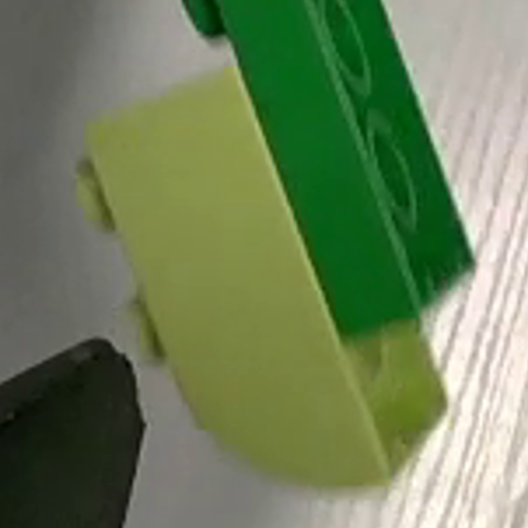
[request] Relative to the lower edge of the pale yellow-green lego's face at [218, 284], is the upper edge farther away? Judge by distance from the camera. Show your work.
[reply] Normal (right, down, forward): (-0.30, 0.14, -0.94)
Result: No.
